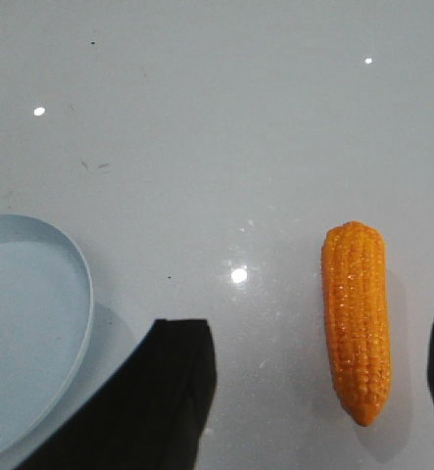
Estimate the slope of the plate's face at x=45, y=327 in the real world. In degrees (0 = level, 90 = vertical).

0°.

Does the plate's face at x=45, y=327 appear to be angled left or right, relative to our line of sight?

Left.

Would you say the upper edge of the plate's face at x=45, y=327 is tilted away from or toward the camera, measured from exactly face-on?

Away from the camera.

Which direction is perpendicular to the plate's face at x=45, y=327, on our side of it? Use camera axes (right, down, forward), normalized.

[-0.27, -0.55, -0.79]

